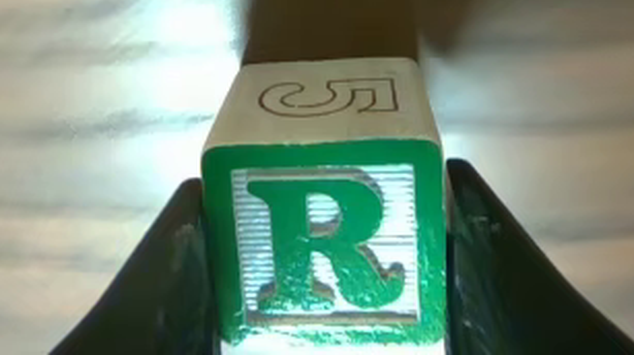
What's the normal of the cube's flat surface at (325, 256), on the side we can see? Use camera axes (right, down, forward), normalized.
[-0.02, 0.44, -0.90]
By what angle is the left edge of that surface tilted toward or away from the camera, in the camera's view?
1 degree away from the camera
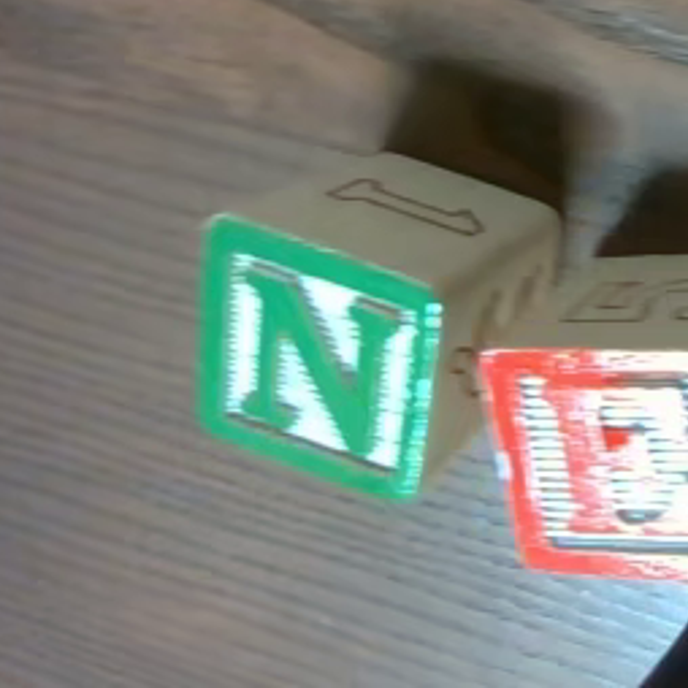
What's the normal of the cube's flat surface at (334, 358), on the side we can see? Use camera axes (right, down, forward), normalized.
[-0.58, 0.38, -0.72]
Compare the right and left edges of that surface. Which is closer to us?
The right edge
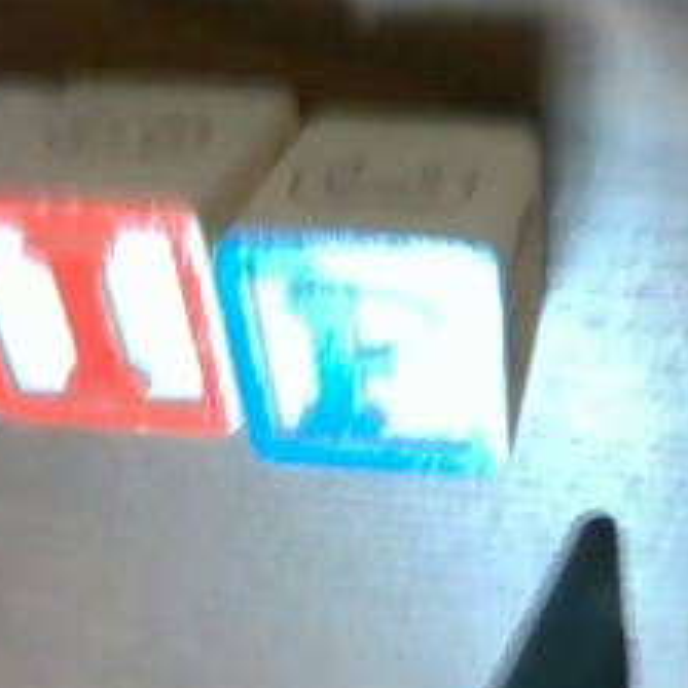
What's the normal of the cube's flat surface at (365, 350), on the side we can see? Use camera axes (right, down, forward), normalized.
[-0.28, 0.57, -0.77]
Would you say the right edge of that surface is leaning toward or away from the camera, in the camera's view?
Toward the camera
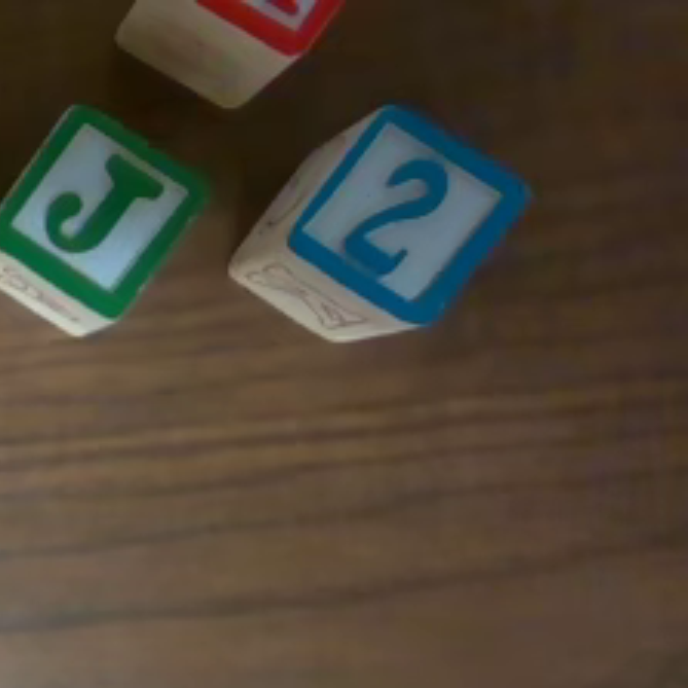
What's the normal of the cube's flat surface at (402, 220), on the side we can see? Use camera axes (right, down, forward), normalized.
[0.40, -0.08, -0.91]
